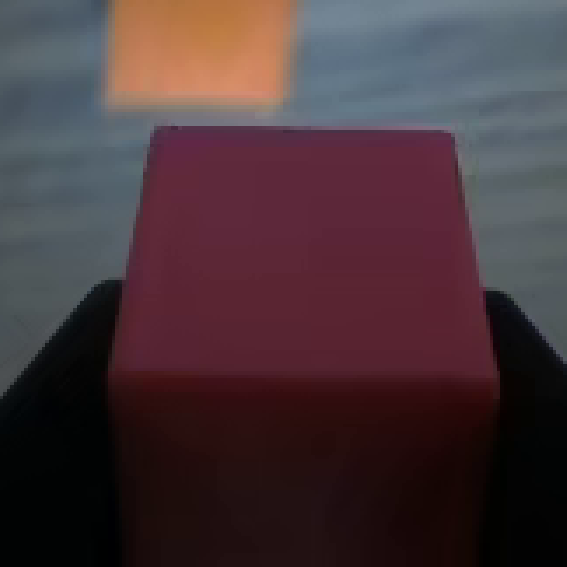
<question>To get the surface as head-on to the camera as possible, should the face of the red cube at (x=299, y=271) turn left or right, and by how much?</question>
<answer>turn it 3° left</answer>
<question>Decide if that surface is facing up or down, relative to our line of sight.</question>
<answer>up</answer>
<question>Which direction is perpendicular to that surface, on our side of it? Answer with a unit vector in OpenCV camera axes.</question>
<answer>x=0.03, y=-0.66, z=-0.75</answer>
